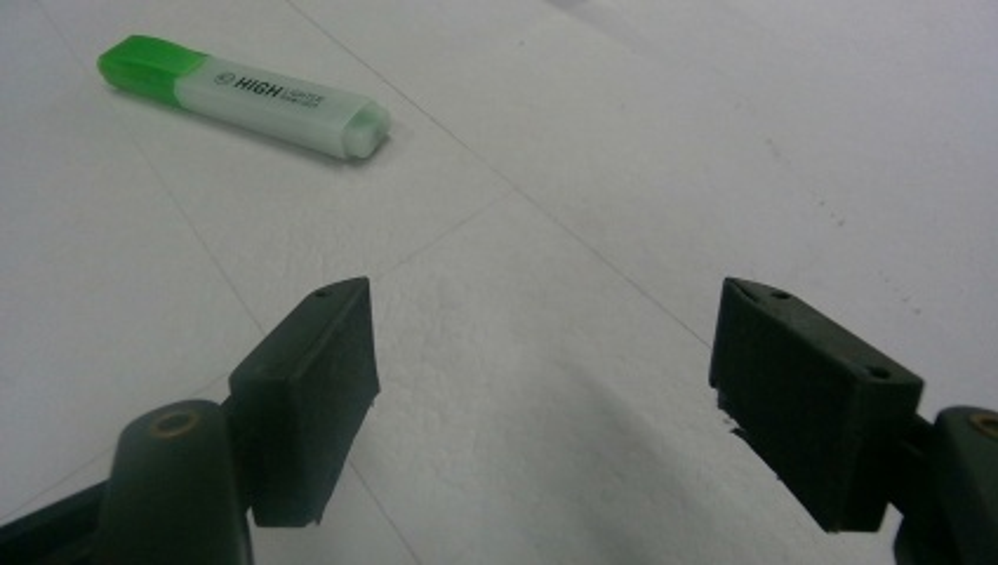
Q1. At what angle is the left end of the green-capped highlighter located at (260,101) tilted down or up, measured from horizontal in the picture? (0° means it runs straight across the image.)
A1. 17° up.

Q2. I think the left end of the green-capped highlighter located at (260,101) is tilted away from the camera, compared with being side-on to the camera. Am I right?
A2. Yes.

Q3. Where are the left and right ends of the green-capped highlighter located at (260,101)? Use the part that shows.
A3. (100,52) and (386,138)

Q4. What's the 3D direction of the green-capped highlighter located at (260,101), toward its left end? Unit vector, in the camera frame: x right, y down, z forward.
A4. (-0.92, -0.33, 0.23)

